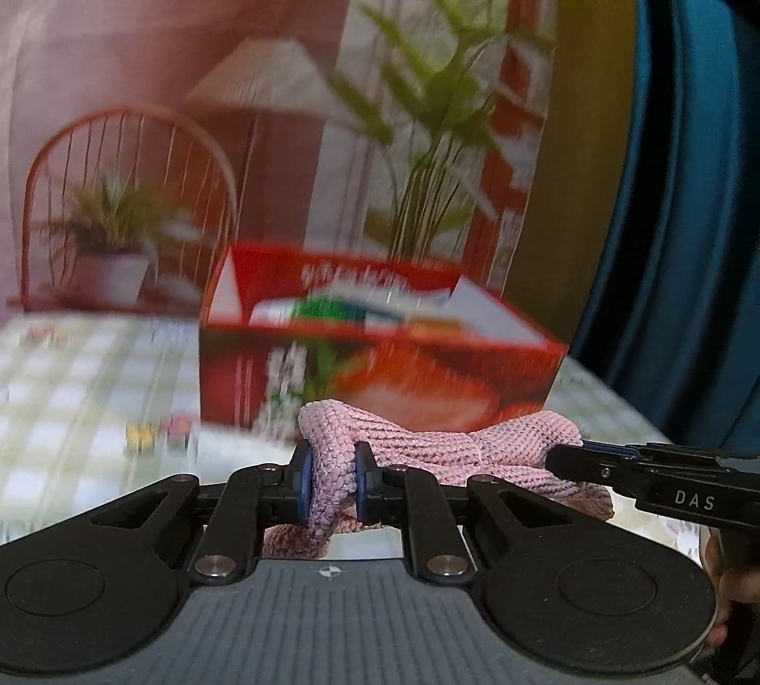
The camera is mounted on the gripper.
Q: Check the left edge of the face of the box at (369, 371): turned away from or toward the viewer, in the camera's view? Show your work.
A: Normal (right, down, forward): x=0.26, y=0.42, z=-0.87
Result: Toward the viewer
